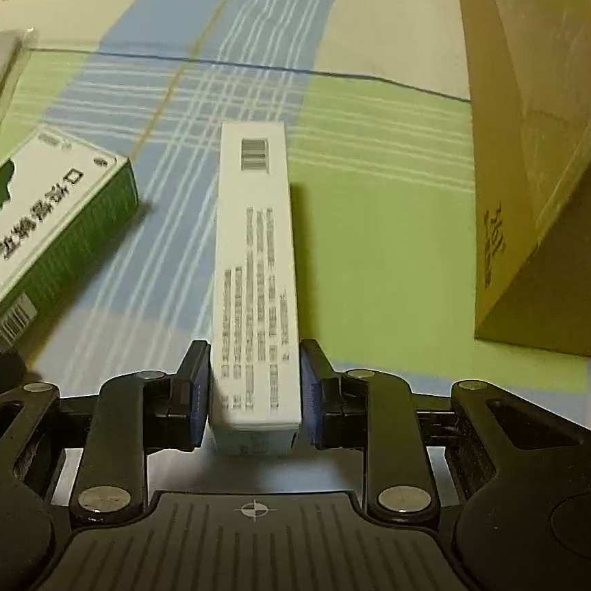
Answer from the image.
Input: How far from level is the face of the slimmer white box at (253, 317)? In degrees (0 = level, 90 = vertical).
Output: 8 degrees
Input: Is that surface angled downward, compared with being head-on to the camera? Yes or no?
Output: no
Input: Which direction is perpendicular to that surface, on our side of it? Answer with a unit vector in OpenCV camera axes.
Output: x=-0.01, y=-0.58, z=-0.82
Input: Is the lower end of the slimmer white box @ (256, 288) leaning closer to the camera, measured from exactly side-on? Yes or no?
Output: yes
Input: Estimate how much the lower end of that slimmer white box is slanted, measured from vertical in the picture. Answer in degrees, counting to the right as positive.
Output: 2
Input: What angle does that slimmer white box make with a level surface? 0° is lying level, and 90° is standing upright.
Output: 8 degrees
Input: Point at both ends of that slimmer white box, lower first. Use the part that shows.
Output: (261, 453) and (251, 121)
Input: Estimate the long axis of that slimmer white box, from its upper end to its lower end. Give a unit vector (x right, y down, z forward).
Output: x=0.07, y=0.80, z=-0.60
